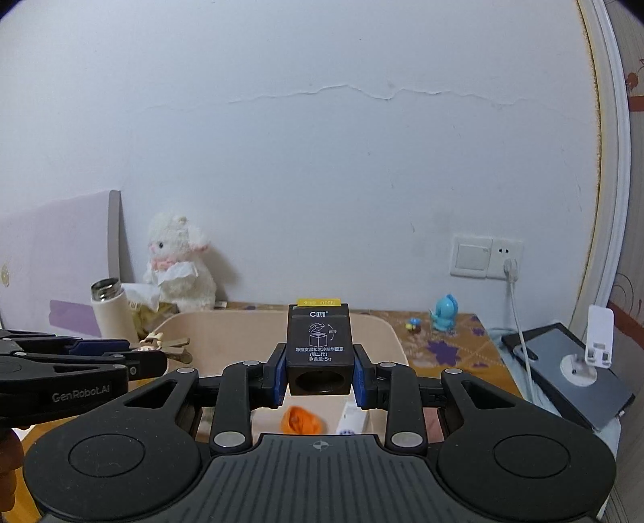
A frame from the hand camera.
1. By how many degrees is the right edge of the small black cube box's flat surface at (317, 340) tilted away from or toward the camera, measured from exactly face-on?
1 deg toward
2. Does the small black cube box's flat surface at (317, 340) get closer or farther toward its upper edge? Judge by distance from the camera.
Farther
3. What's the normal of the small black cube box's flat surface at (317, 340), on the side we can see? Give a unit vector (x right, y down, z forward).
[0.00, -0.80, -0.60]
